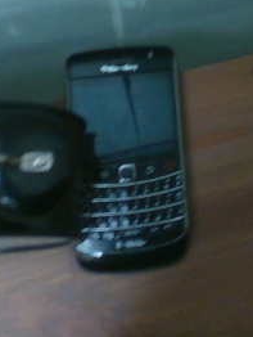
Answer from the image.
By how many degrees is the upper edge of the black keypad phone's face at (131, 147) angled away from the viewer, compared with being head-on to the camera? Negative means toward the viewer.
3

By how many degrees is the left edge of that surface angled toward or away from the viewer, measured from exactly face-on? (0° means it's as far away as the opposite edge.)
Toward the viewer by 1 deg.

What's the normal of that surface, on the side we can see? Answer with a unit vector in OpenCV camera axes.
(0.02, -0.02, -1.00)

